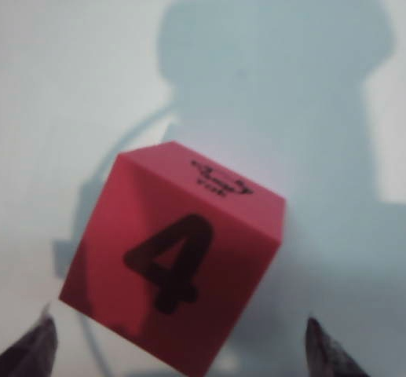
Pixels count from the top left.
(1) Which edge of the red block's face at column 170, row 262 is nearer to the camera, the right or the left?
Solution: The right edge.
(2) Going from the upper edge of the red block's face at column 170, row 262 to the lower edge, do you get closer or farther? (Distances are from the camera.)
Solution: Farther.
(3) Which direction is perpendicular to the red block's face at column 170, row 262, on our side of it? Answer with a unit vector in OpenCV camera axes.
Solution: [-0.23, 0.17, -0.96]
